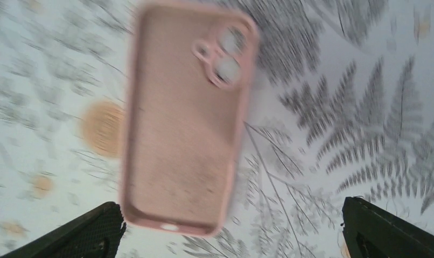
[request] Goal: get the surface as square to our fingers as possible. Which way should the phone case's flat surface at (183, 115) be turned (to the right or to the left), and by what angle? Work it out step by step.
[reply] Normal (right, down, forward): x=-0.06, y=0.20, z=-0.98
Fingers: x=0.08, y=-0.42, z=0.90
Result: turn it 1 degree left
